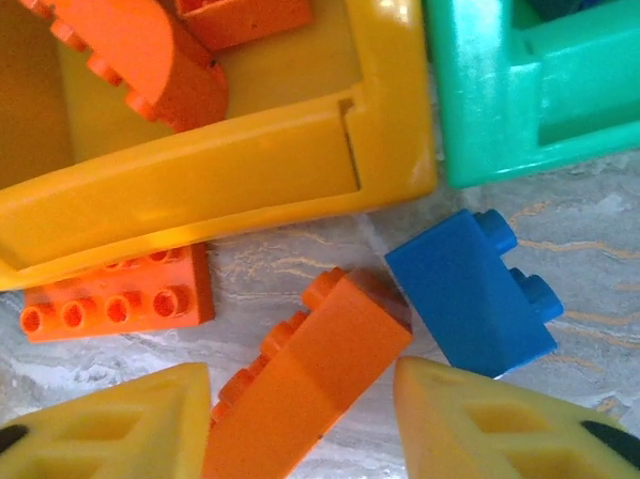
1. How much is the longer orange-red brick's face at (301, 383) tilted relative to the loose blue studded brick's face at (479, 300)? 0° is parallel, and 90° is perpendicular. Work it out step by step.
Normal (right, down, forward): (-0.16, 0.04, -0.99)
Other normal: (-0.13, -0.07, -0.99)
Result: 6°
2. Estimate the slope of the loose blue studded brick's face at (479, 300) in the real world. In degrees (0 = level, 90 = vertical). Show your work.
Normal (right, down, forward): (-0.13, -0.07, -0.99)
Up: (-0.19, 0.06, -0.98)
Result: 8°
